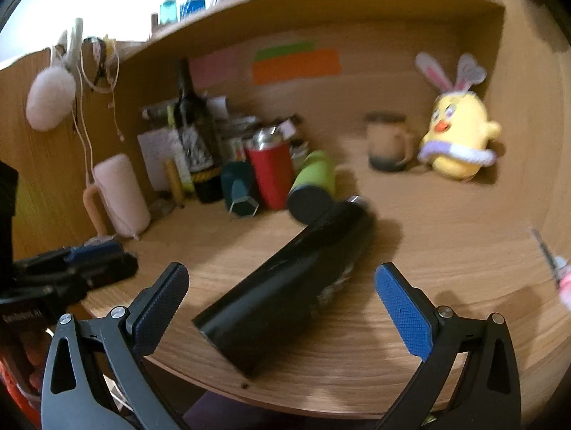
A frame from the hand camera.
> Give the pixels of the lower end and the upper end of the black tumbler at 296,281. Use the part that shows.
218,352 and 367,202
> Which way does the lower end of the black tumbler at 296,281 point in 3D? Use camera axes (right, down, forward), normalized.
(-0.66, 0.51, -0.55)
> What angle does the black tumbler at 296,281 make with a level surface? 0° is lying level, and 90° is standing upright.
3 degrees.
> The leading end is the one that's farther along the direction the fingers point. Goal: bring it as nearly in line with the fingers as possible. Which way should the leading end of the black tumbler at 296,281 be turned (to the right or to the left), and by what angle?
Turn it 45 degrees left.
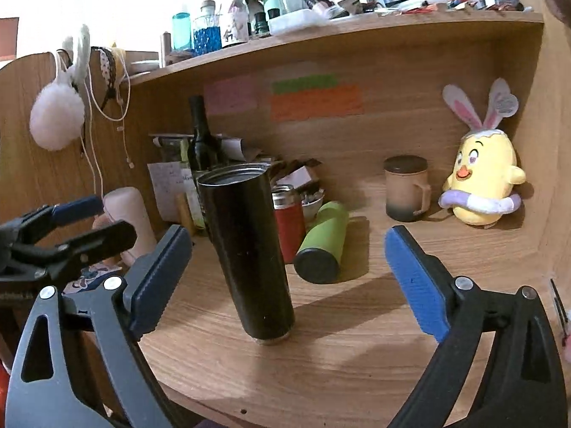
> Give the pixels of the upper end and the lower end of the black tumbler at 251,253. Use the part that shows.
230,166 and 277,339
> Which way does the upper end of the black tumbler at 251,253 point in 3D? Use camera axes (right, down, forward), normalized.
(-0.16, -0.89, -0.42)
